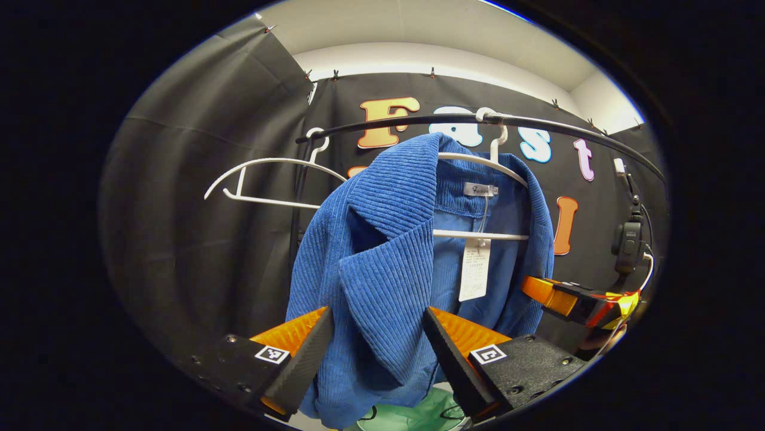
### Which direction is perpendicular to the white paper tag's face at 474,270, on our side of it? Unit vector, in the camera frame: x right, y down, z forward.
[0.27, -0.04, -0.96]

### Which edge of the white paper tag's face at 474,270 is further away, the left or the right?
right

